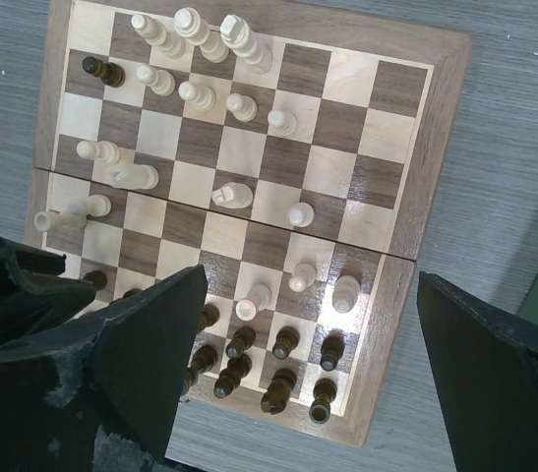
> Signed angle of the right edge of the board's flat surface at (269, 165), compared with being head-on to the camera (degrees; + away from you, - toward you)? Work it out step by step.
Normal (right, down, forward): [-0.26, 0.12, -0.96]
Result: -15
